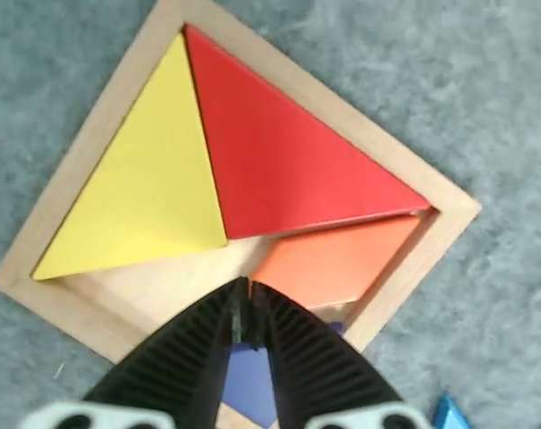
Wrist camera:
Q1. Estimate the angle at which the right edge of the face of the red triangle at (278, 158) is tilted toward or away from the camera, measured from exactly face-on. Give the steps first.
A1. Normal (right, down, forward): x=-0.03, y=0.20, z=-0.98
Result: 1 degree toward

